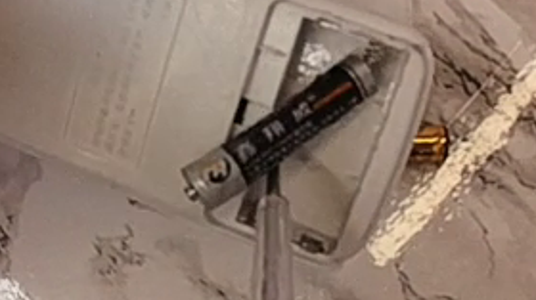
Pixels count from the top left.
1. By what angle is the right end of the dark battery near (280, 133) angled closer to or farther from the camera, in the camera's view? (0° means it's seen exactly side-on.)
Farther by 3 degrees
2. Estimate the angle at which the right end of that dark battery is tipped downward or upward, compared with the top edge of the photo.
Up by 36 degrees
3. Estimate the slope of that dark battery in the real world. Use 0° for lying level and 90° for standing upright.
1 degree
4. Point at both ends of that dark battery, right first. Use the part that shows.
(371, 67) and (189, 198)
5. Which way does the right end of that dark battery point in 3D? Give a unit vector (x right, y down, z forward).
[0.81, -0.59, 0.01]
